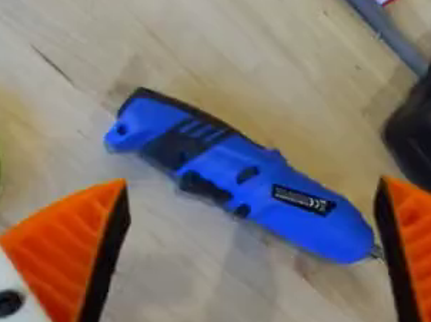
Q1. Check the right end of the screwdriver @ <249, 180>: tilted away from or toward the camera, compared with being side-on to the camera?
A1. Away from the camera

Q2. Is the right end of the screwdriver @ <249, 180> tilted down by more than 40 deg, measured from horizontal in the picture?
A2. No

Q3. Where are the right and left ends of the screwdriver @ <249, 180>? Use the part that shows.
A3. <380, 258> and <121, 104>

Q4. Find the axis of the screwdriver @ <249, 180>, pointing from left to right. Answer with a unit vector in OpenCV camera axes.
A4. x=0.85, y=0.51, z=0.16

